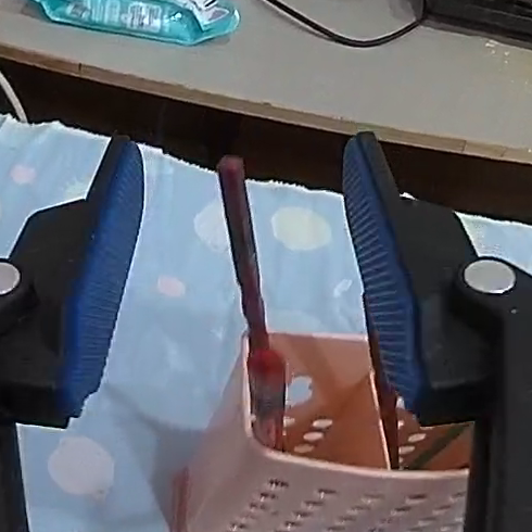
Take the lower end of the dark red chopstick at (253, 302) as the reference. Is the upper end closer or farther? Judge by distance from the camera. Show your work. Ends: upper (227, 155); lower (279, 446)
Axis, lower to upper (right, down, forward): [-0.12, -0.78, -0.62]
Result: Closer
